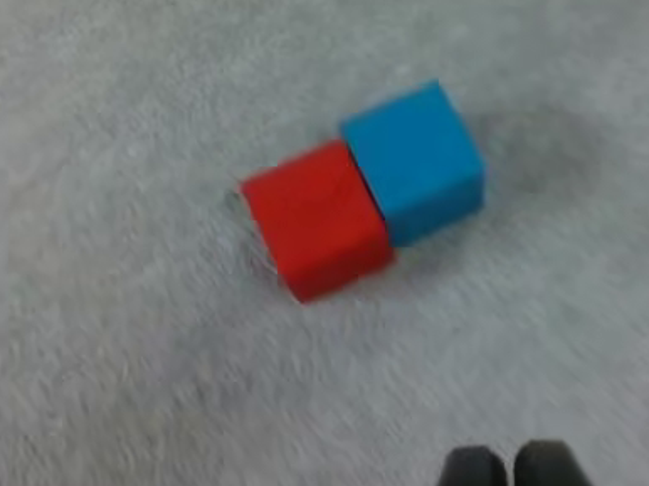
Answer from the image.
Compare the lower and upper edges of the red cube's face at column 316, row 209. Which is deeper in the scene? the upper edge
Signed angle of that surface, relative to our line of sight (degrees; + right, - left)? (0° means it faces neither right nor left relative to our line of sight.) -8
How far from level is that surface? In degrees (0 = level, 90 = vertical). 0°
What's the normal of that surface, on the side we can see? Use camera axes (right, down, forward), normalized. x=-0.12, y=-0.25, z=-0.96
